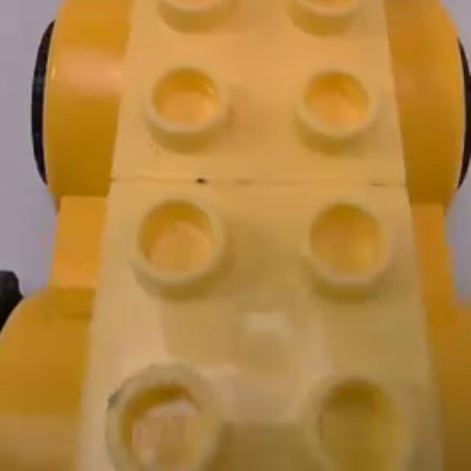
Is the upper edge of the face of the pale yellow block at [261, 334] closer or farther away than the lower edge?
Farther away
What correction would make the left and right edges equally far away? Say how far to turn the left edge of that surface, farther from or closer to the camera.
Turn it 4° farther from the camera
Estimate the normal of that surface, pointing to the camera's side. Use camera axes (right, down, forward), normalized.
(0.03, -0.33, -0.94)
